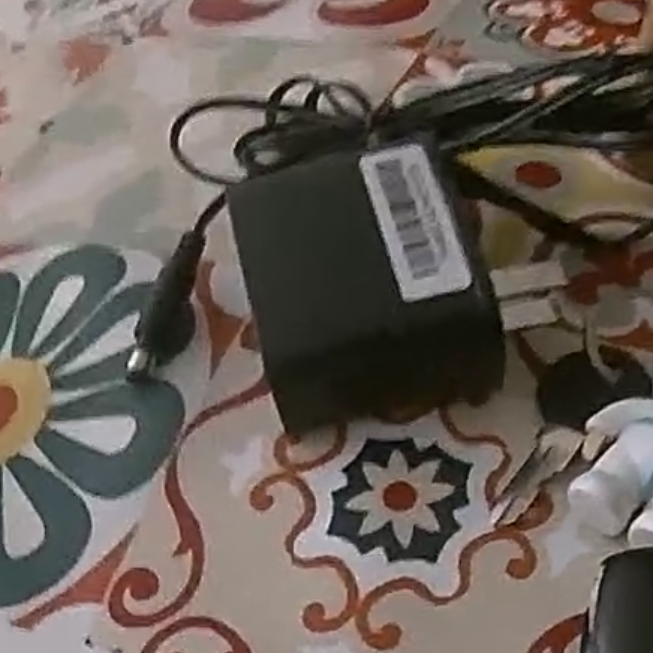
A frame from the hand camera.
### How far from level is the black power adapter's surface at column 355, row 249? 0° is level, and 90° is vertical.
9 degrees

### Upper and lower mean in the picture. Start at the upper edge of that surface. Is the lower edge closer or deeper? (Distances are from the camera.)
closer

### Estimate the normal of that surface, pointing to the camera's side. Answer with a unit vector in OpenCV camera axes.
[-0.17, -0.54, -0.83]

